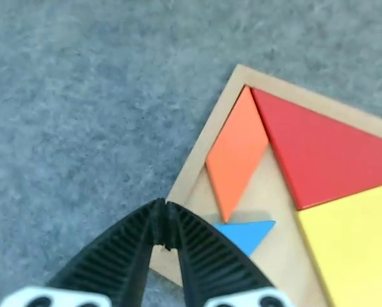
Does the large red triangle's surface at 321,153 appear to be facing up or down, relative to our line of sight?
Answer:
Up.
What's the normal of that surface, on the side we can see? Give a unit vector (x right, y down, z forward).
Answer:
x=-0.13, y=-0.22, z=-0.97
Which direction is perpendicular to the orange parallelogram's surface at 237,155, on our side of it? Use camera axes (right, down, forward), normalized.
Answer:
x=-0.16, y=-0.22, z=-0.96
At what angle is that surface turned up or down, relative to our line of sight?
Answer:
12° up.
